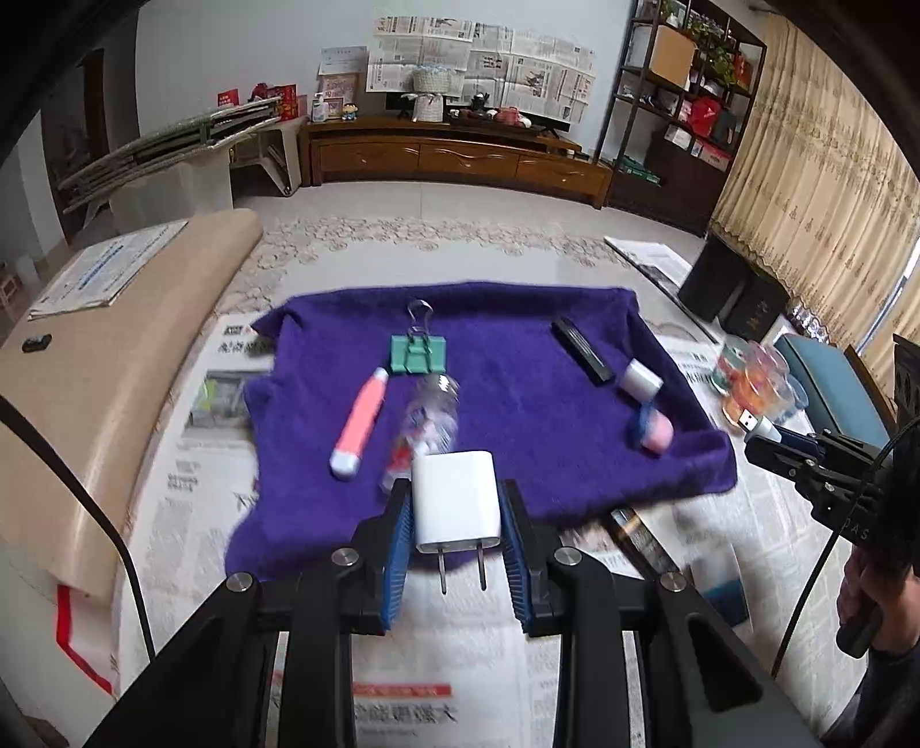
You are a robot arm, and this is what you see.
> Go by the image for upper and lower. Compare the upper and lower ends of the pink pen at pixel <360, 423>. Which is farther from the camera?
the upper end
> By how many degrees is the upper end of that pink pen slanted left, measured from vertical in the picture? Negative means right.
-22
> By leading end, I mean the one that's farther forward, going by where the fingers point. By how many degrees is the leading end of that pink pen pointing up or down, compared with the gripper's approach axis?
35° up
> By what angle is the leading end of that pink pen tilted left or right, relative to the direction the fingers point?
13° right
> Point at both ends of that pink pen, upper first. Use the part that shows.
<383, 368> and <338, 478>
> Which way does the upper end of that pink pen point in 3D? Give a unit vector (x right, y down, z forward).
[0.17, -0.71, 0.69]
